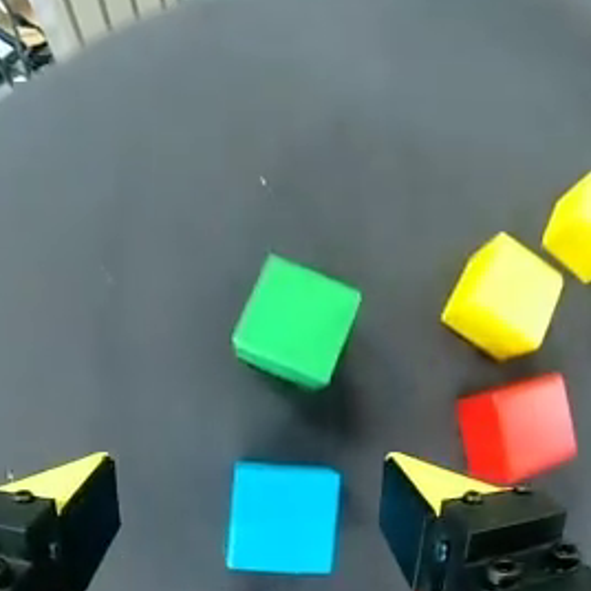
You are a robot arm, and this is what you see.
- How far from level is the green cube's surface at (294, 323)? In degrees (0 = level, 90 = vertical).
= 2 deg
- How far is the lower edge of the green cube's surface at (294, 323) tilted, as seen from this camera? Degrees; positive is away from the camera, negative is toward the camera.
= -13
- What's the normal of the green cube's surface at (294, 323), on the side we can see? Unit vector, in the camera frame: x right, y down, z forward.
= [0.07, -0.28, -0.96]
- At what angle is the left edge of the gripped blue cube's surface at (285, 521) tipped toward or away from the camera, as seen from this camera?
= 2 deg toward
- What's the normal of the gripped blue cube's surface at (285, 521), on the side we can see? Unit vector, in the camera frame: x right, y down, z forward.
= [0.06, -0.30, -0.95]
